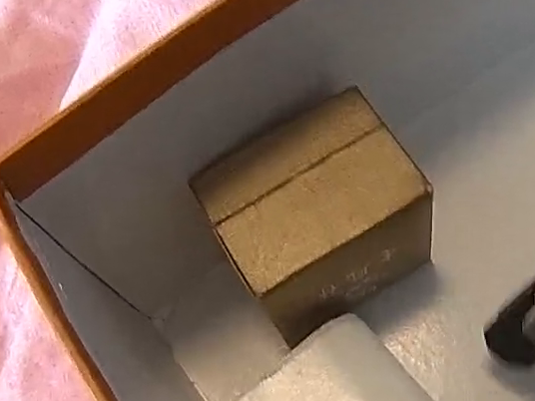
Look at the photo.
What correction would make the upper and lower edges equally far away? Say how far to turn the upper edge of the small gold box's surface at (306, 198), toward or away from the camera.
Turn it 24° toward the camera.
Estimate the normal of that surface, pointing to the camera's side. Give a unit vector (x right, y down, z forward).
x=-0.19, y=-0.39, z=-0.90
